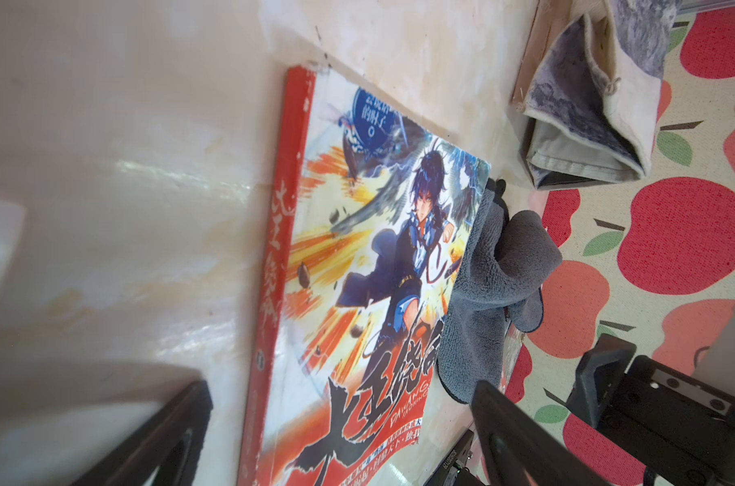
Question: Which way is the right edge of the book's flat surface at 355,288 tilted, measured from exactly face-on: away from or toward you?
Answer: Away

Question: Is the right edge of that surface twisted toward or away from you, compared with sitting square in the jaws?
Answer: Away

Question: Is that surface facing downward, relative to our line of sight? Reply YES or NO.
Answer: YES

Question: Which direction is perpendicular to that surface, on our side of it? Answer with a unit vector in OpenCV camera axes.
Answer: (0.73, 0.24, -0.64)

